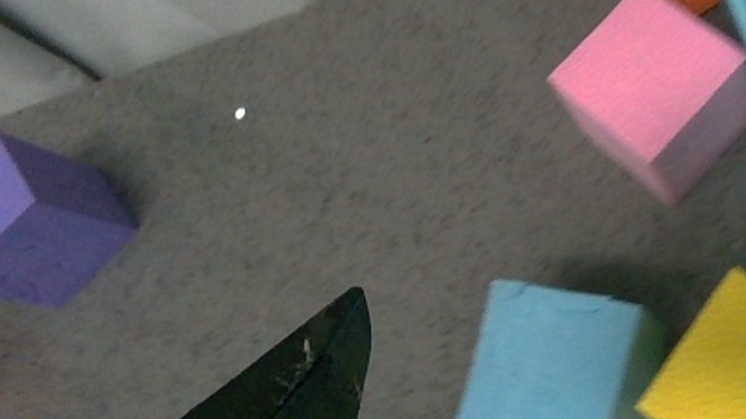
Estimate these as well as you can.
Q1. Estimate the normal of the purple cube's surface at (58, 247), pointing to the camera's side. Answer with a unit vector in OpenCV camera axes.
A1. (0.56, 0.61, -0.56)

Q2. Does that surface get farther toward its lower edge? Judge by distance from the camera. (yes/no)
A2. yes

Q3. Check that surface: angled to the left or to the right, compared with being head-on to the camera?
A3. right

